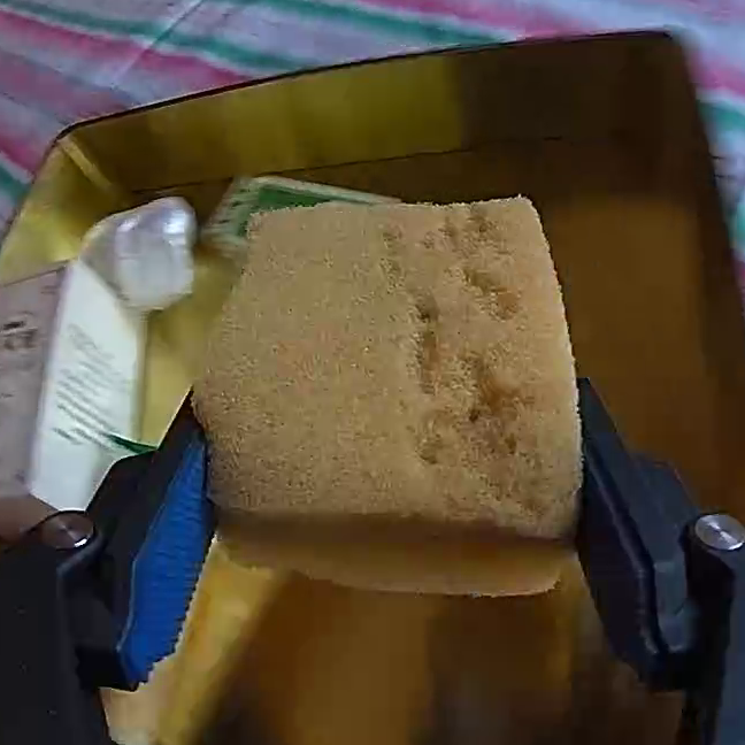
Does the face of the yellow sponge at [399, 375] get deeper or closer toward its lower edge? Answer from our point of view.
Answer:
Closer.
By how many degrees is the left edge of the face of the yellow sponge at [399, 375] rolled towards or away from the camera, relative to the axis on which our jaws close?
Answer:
Away by 3 degrees.
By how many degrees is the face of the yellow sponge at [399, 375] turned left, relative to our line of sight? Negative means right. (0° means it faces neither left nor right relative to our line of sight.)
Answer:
3
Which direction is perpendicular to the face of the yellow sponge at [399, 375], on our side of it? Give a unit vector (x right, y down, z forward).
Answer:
x=-0.07, y=-0.51, z=-0.86
